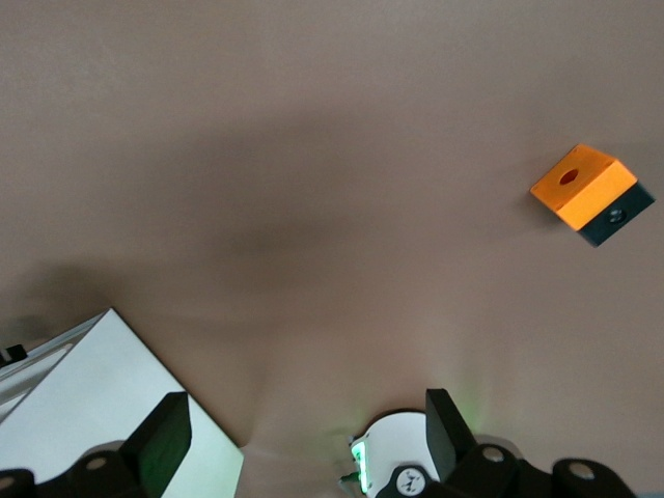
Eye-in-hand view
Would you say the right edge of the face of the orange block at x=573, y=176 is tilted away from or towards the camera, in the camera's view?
Towards the camera.
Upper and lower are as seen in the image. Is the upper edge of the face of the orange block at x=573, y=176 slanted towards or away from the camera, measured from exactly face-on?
Away from the camera.
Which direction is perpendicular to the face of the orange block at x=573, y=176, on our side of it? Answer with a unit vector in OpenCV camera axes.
[-0.79, -0.56, -0.23]
